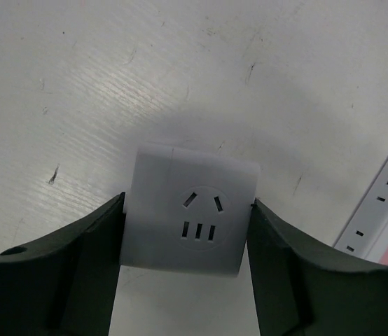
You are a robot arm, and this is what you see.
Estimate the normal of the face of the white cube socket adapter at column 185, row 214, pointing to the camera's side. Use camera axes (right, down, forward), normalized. x=0.11, y=0.04, z=-0.99
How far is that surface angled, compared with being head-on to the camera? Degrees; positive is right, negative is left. 5
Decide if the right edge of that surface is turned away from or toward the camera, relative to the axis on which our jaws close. away
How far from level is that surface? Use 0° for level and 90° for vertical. 6 degrees
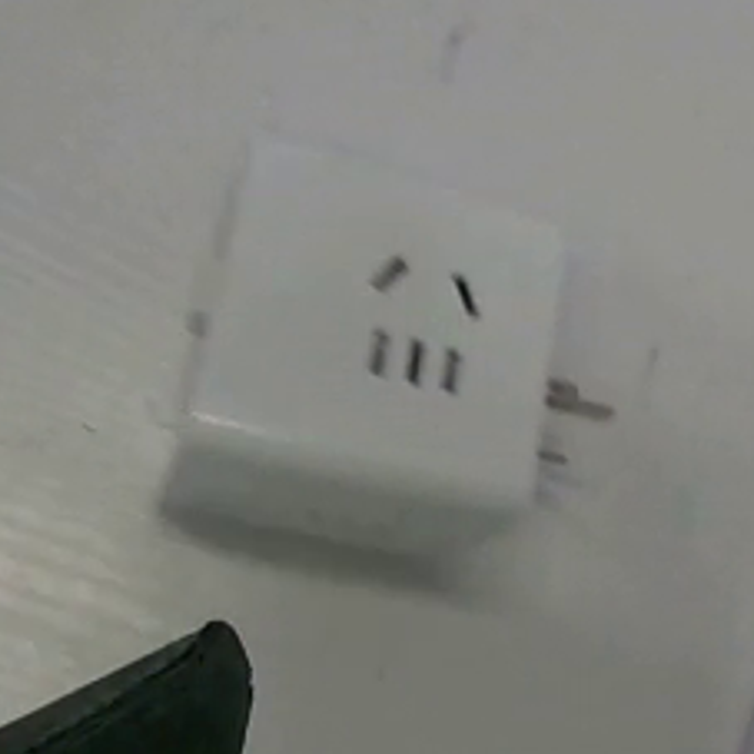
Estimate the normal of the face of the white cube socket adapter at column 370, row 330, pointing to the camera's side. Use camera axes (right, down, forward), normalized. x=0.20, y=-0.26, z=-0.94
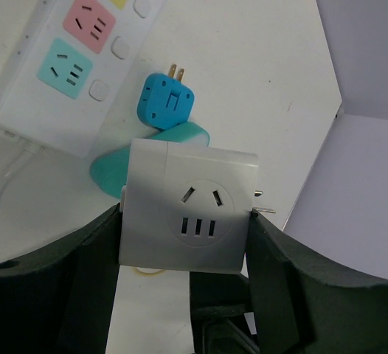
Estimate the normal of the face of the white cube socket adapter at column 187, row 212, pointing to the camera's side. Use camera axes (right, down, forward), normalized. x=0.11, y=0.14, z=-0.98
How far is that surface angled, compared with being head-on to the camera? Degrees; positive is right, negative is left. 5
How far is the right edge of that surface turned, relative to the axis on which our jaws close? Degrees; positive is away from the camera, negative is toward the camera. 8
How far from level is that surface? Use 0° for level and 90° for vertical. 41 degrees
